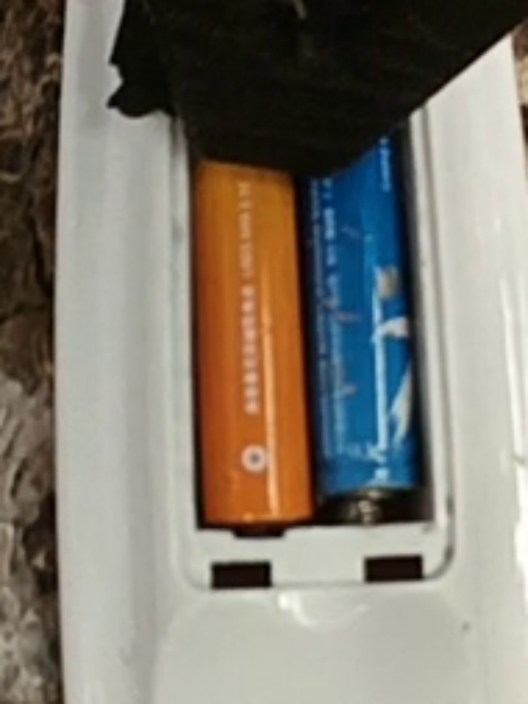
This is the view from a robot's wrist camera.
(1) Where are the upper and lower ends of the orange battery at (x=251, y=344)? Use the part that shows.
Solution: (x=245, y=161) and (x=257, y=526)
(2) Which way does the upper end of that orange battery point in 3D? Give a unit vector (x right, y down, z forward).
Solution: (-0.04, -0.98, 0.18)
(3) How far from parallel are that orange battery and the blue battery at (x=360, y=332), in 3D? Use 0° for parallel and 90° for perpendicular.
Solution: 1 deg
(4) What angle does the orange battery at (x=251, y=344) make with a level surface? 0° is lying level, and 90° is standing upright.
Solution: 1 deg
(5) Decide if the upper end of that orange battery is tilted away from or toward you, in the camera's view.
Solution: away
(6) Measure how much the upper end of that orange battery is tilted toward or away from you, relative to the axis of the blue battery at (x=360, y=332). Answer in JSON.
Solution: {"direction": "away", "degrees": 1}
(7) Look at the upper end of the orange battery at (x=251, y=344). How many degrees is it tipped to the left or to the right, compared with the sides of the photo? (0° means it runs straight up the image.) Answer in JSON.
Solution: {"direction": "left", "degrees": 2}
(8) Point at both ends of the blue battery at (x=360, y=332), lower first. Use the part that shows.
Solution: (x=371, y=521) and (x=347, y=142)
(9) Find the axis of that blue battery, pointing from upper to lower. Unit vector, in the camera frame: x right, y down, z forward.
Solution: (0.05, 0.98, -0.17)
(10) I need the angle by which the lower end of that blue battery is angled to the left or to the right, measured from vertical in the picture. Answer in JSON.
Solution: {"direction": "right", "degrees": 4}
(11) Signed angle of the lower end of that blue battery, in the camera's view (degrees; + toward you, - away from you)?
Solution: 11
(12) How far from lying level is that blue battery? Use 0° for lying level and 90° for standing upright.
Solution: 0 deg
